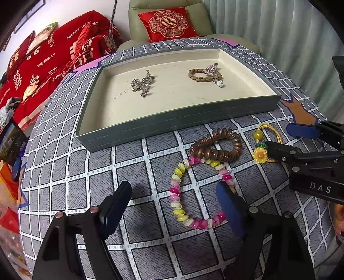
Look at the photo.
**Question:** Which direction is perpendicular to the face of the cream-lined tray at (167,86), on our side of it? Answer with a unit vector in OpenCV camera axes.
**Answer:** (-0.06, -0.56, -0.82)

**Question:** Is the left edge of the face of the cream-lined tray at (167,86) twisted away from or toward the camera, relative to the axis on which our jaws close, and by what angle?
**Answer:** 4° away

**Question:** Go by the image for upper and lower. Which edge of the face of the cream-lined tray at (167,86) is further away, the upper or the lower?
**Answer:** upper

